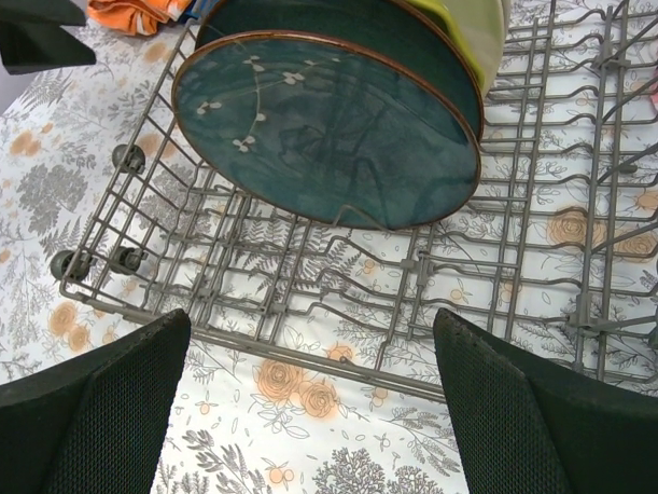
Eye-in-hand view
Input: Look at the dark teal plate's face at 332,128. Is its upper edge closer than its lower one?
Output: Yep
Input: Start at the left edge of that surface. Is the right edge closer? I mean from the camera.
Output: Yep
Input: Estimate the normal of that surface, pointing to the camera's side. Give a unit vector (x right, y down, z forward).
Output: x=-0.24, y=0.90, z=-0.37
